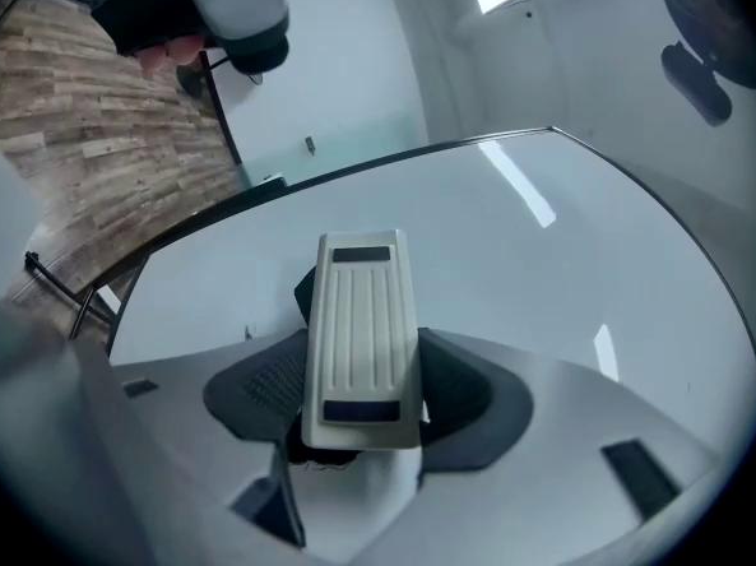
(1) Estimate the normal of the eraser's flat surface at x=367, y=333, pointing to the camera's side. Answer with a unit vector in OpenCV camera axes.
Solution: [0.01, -0.32, -0.95]
